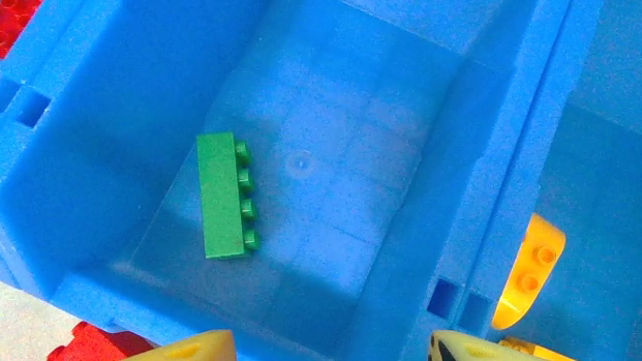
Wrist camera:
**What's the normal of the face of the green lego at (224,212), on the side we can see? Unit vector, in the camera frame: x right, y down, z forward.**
[0.05, -0.19, -0.98]

